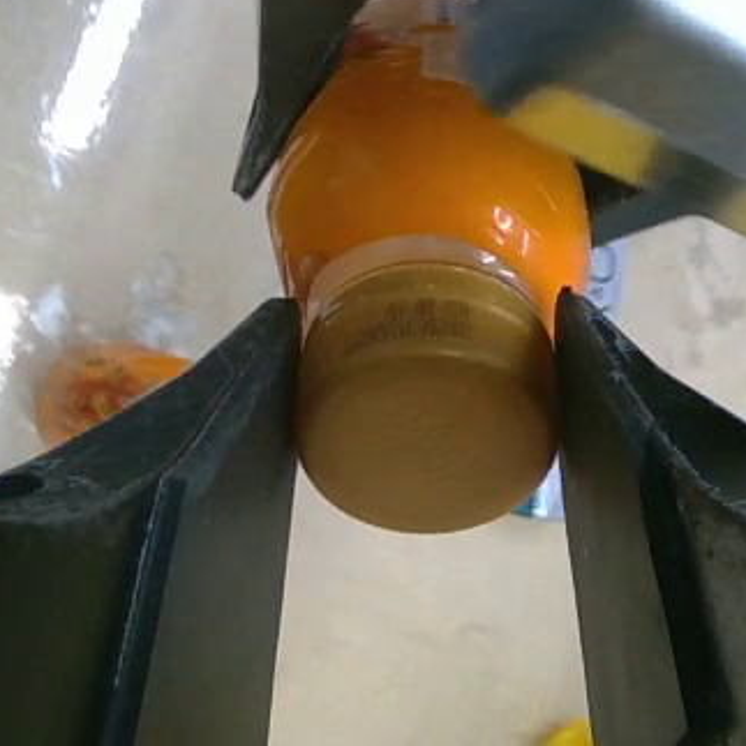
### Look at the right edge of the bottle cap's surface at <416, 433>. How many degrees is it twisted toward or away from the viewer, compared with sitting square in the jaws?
away from the viewer by 3°

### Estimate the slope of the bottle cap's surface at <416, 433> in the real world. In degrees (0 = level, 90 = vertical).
46°

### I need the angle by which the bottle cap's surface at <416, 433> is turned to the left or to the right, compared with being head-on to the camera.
to the right by 3°

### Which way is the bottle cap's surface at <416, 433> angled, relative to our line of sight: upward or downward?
downward

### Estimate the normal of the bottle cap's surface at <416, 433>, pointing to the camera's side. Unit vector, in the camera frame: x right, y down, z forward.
[-0.01, 0.65, -0.76]

